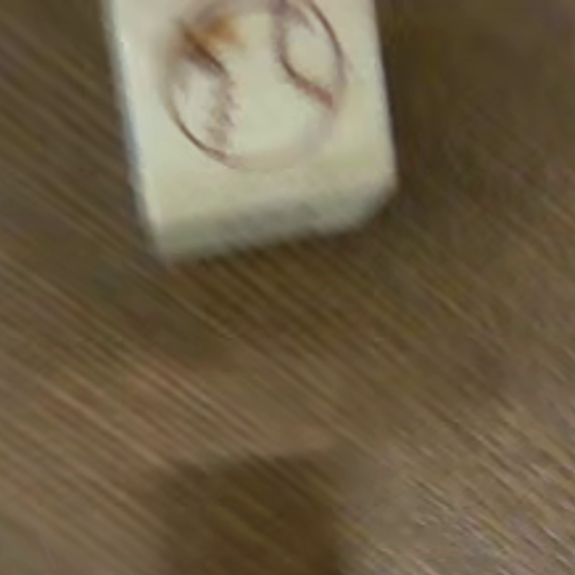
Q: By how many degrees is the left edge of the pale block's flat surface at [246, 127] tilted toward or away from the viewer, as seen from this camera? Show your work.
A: Normal (right, down, forward): [0.09, -0.08, -0.99]
Result: 3 deg toward.
